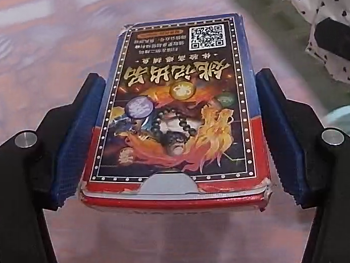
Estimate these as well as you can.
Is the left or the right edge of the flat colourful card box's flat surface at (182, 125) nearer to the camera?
The right edge.
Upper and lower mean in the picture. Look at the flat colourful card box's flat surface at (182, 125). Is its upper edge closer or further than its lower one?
Further.
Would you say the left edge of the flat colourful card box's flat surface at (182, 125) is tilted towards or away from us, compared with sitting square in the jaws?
Away from us.
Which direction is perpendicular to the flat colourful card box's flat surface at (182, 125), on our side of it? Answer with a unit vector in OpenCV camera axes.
[-0.17, -0.55, -0.82]
